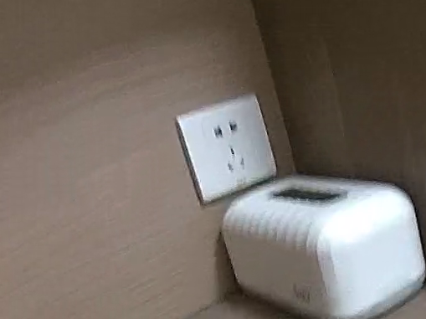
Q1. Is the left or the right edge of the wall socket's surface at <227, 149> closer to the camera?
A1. the left edge

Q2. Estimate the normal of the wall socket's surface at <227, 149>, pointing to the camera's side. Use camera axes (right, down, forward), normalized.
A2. x=0.42, y=-0.02, z=-0.91

